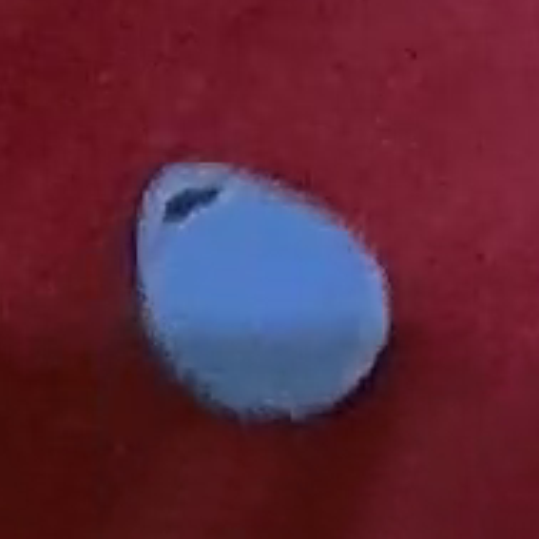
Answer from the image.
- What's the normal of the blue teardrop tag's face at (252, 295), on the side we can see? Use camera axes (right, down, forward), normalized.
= [0.08, -0.49, -0.87]
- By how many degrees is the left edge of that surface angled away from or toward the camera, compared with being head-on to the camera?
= Toward by 5°
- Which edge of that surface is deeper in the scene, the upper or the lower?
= Upper
